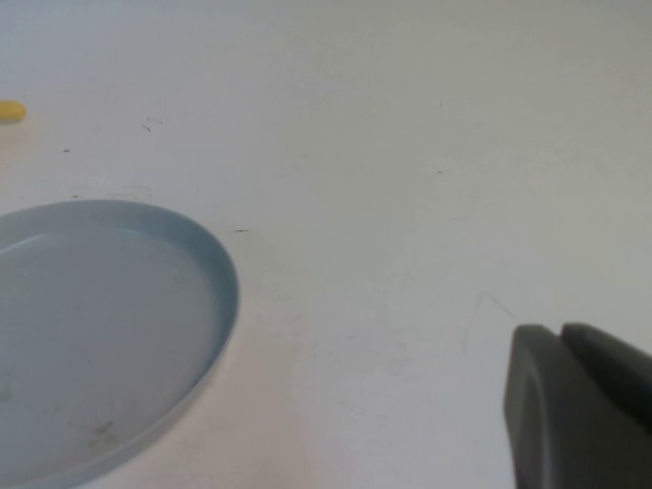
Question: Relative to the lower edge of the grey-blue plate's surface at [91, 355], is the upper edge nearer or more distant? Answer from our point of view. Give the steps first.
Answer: Normal (right, down, forward): x=0.03, y=-0.76, z=-0.65
Result: More distant.

